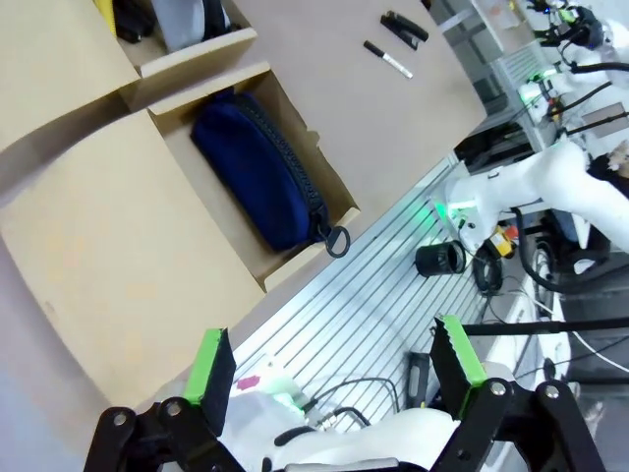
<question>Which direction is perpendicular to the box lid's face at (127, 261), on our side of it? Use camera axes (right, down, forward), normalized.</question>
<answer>(0.52, -0.15, -0.84)</answer>
